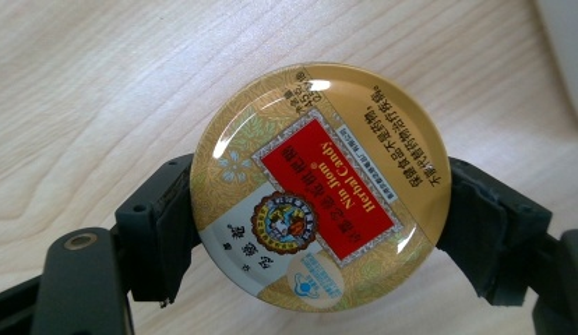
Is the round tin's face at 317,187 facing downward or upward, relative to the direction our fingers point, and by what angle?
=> up by 5 degrees
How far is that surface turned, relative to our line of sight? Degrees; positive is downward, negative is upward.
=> 16
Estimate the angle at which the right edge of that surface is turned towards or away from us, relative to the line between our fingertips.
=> towards by 1 degree
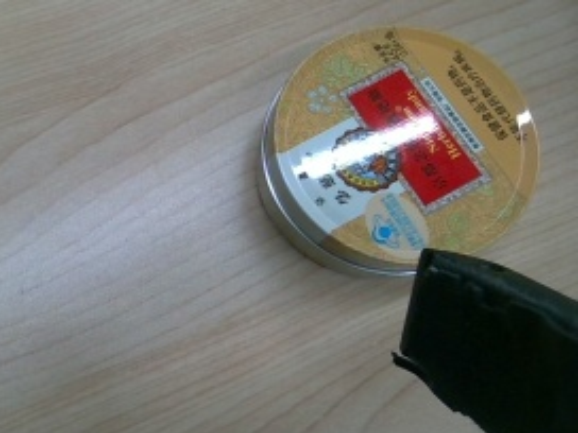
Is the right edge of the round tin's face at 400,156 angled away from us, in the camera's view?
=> yes
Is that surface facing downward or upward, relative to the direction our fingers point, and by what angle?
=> up by 30 degrees
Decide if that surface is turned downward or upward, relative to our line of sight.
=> up
